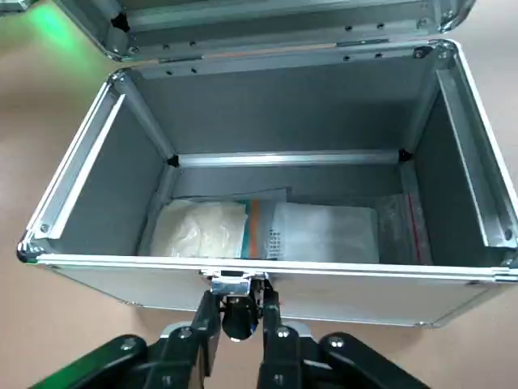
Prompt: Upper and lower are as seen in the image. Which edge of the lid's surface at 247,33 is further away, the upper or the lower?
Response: The upper edge

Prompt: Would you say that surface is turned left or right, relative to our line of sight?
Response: Left

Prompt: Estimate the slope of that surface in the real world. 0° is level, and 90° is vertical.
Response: 24 deg

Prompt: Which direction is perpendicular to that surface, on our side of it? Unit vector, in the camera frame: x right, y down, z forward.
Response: (-0.17, -0.11, -0.98)

